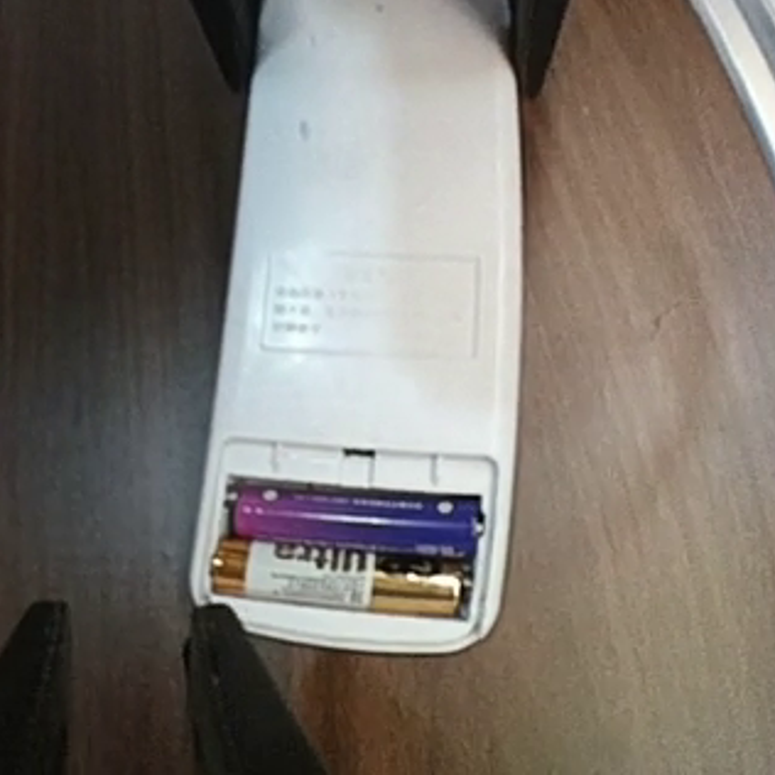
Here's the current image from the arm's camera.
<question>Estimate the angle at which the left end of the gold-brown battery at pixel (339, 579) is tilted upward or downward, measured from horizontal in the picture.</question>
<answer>Up by 5 degrees.</answer>
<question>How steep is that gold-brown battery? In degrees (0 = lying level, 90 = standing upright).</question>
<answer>3 degrees.</answer>
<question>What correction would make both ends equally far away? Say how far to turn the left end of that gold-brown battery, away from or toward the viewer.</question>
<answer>0 degrees.</answer>
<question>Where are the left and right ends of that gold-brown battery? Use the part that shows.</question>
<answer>(211, 566) and (469, 588)</answer>
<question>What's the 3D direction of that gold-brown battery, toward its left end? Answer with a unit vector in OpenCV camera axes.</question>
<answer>x=-1.00, y=-0.06, z=-0.03</answer>
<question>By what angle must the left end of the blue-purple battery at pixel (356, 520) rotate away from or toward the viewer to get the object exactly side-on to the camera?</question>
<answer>0 degrees.</answer>
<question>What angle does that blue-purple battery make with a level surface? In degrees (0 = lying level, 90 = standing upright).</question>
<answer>3 degrees.</answer>
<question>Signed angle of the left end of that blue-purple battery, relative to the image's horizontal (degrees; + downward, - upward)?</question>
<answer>-5</answer>
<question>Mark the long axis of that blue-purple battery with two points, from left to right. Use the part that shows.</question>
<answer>(231, 508) and (481, 528)</answer>
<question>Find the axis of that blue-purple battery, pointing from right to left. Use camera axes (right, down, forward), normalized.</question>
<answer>x=-1.00, y=-0.07, z=-0.02</answer>
